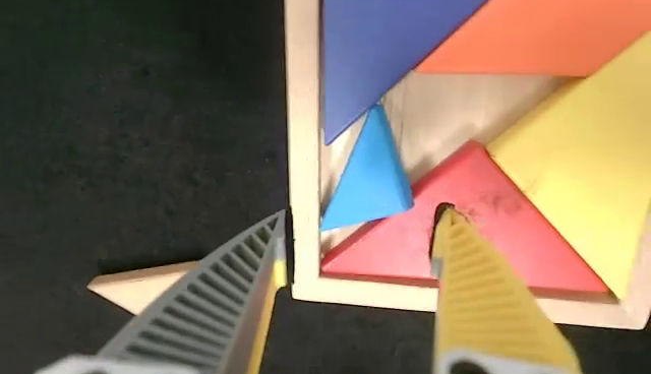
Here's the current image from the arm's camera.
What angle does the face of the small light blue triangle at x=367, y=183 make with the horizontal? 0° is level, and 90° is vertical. 7°
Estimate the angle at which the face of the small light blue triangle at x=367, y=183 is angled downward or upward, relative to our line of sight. 18° down
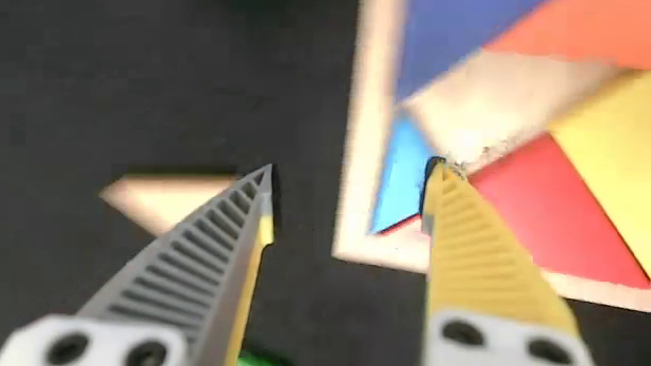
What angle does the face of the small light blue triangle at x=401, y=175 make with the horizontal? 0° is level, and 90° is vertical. 2°
